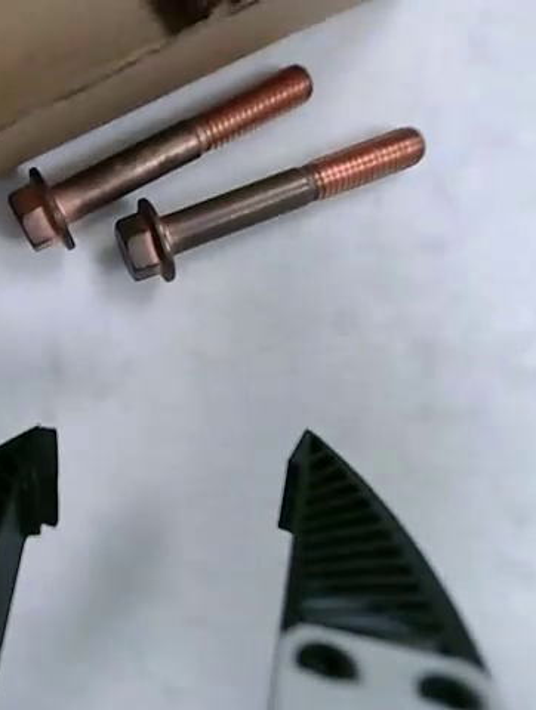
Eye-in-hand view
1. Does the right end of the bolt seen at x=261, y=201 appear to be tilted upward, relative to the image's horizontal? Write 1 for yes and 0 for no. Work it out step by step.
Ends: right x=424, y=140; left x=121, y=254
Result: 1
